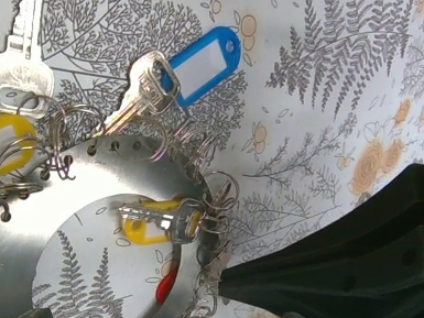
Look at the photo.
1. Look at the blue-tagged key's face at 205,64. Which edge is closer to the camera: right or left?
the left edge
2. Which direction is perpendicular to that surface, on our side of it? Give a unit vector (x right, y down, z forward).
(0.66, 0.23, -0.72)
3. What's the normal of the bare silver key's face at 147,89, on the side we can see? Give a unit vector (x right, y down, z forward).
(0.69, 0.24, -0.68)
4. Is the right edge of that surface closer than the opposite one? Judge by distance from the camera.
no
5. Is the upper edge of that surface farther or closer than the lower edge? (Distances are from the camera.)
closer
